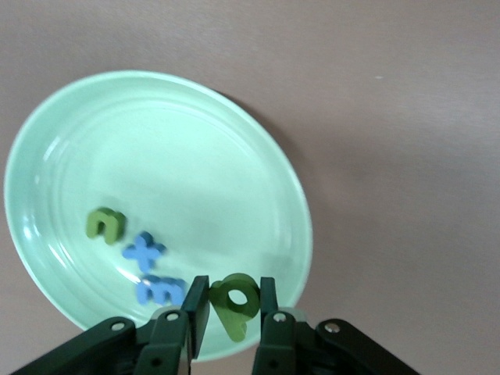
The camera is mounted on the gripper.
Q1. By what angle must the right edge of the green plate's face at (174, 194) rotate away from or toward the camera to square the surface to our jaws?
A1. turn it away from the camera by 7 degrees

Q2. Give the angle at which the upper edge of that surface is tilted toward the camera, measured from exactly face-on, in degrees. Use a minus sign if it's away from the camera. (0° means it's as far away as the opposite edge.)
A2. 20

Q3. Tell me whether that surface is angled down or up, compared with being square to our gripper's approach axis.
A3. down

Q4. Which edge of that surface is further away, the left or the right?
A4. left

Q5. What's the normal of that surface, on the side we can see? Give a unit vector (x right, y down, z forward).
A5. [-0.13, 0.30, -0.94]

